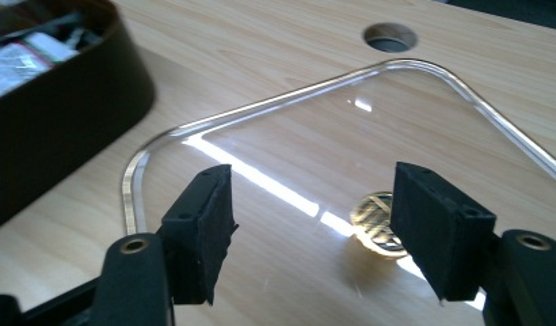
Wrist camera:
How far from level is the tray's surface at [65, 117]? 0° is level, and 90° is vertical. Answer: 89°
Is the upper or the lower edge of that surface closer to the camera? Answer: the upper edge
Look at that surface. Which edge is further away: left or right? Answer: the right edge
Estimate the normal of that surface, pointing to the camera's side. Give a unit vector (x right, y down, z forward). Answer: x=0.80, y=0.47, z=-0.37
